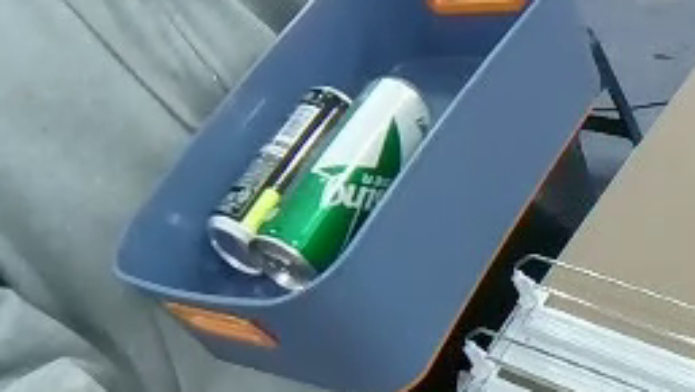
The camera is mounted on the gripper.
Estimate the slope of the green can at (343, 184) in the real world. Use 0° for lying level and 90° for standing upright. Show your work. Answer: Ends: lower (274, 280); upper (416, 90)
Axis, upper to lower (right, down, forward): (-0.57, 0.75, -0.33)
Up: (-0.40, -0.65, -0.64)
Result: 3°
